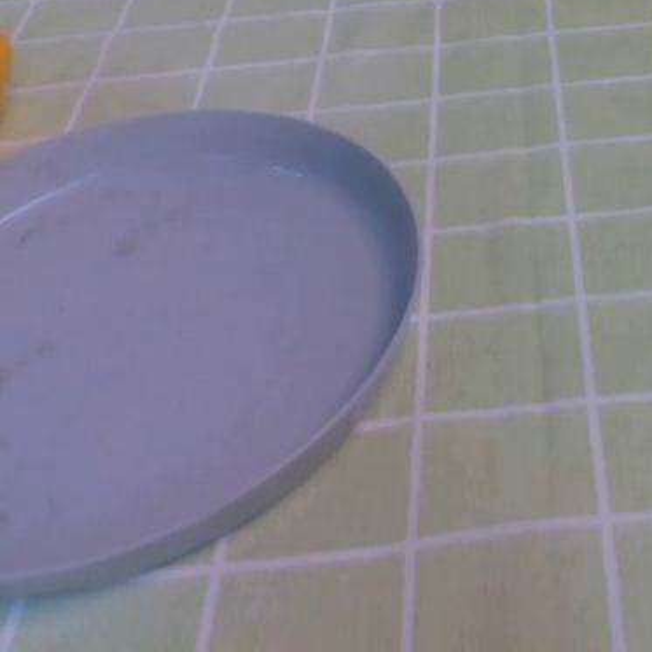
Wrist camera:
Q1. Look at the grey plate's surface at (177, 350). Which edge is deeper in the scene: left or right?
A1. The left edge.

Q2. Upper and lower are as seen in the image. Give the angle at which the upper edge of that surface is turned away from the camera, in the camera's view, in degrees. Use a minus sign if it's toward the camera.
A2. 45

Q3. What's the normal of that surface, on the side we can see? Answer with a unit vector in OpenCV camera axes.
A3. x=-0.24, y=-0.68, z=-0.69

